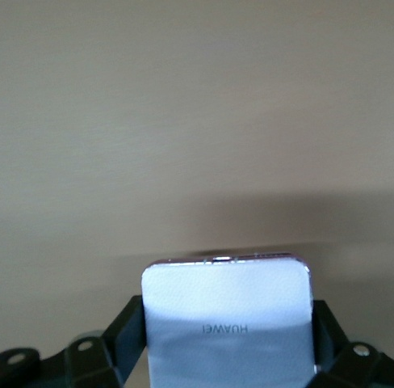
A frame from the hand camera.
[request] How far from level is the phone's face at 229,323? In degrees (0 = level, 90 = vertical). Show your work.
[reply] Normal (right, down, forward): x=-0.23, y=-0.04, z=-0.97
Up: x=-0.15, y=0.05, z=-0.99
Result: 7°
